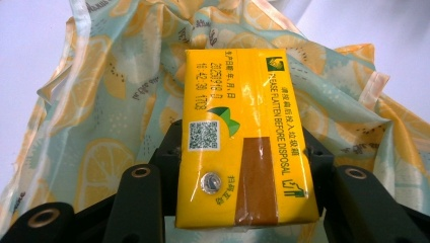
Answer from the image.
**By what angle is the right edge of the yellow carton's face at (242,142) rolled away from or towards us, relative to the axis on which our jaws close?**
2 degrees away

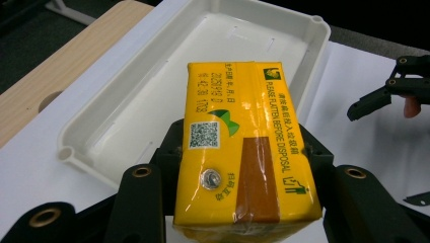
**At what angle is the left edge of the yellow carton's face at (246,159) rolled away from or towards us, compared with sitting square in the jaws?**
3 degrees towards

